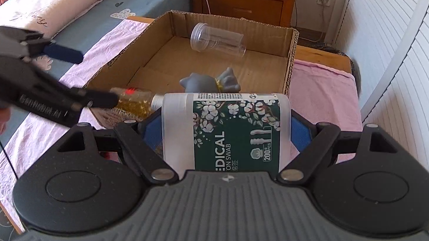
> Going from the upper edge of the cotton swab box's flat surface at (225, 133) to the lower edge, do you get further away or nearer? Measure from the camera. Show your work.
Normal (right, down, forward): x=-0.02, y=0.11, z=-0.99
Result: Further away
